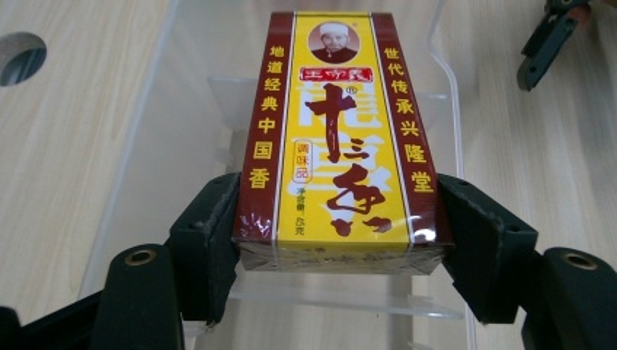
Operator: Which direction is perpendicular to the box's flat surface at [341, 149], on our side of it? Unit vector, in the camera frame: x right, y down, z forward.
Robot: x=0.00, y=-0.54, z=-0.84
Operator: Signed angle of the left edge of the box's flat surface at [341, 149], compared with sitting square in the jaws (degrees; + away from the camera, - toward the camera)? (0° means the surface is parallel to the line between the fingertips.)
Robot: 0
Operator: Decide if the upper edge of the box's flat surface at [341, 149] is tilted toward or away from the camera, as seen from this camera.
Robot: away
